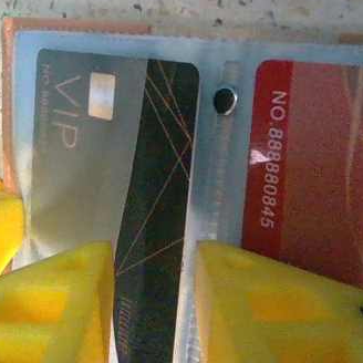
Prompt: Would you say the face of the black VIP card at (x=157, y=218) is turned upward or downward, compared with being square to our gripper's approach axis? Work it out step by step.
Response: Normal (right, down, forward): x=-0.49, y=0.19, z=-0.85
Fingers: x=-0.06, y=-0.60, z=0.80
Result: upward

